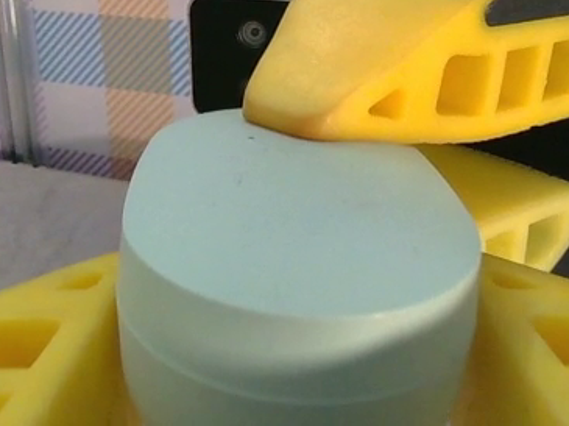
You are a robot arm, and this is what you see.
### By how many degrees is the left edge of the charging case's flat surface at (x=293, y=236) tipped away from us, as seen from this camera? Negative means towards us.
-8

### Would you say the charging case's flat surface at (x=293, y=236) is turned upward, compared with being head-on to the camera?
Yes.

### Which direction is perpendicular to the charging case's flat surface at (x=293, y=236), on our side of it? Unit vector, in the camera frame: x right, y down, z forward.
[0.07, -0.81, -0.59]

